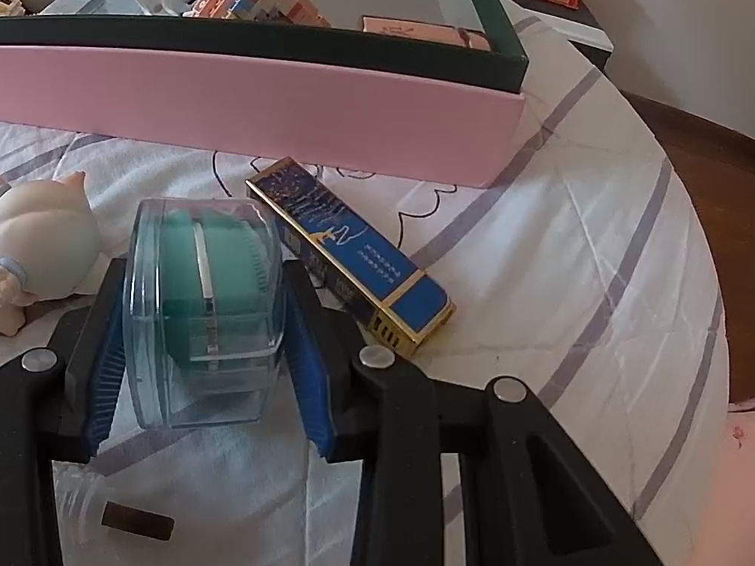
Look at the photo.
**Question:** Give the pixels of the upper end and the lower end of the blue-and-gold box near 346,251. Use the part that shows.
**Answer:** 261,166 and 430,337

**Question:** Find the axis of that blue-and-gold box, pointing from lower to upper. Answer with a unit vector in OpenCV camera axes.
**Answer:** x=-0.68, y=-0.69, z=0.24

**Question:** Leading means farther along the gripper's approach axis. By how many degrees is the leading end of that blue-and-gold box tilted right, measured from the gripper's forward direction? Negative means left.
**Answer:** -33

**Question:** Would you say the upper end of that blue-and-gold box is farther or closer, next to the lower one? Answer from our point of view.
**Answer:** farther

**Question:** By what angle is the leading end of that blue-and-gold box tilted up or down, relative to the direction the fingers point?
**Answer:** up by 26°

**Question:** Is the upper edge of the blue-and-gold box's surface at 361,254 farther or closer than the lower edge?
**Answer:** farther

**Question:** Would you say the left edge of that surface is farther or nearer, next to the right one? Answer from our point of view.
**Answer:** nearer

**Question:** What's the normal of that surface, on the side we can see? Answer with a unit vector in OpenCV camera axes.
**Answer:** x=0.16, y=-0.48, z=-0.86

